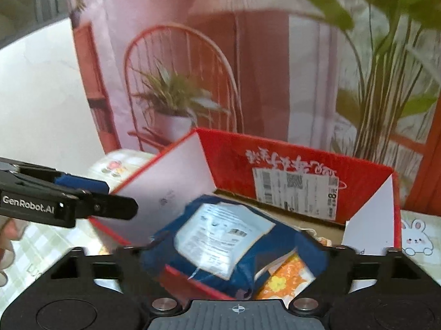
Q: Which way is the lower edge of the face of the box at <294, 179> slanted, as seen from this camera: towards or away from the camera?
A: Away.
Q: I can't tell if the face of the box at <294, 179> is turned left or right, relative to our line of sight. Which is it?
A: Left.
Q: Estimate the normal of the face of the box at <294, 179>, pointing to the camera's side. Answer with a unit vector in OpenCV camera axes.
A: x=-0.53, y=0.45, z=-0.72
